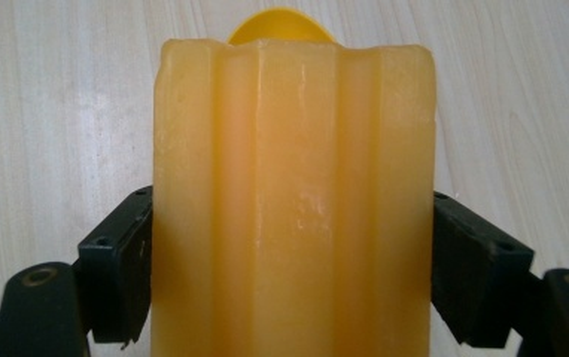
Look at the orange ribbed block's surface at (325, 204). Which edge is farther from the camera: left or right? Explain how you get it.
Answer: Normal (right, down, forward): [0.16, 0.02, -0.99]
Result: right
